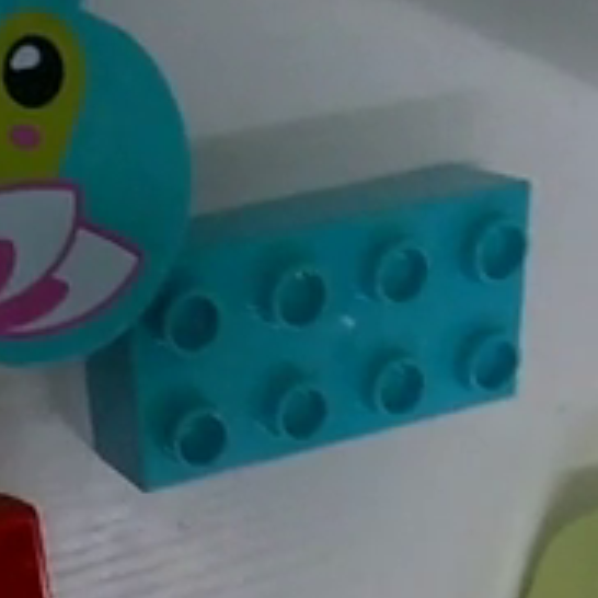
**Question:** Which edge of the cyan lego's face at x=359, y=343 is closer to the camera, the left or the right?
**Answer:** left

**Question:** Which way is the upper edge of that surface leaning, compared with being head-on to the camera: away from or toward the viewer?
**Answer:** toward

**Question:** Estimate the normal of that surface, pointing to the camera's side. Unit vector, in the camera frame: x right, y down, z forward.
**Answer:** [0.49, 0.18, -0.85]

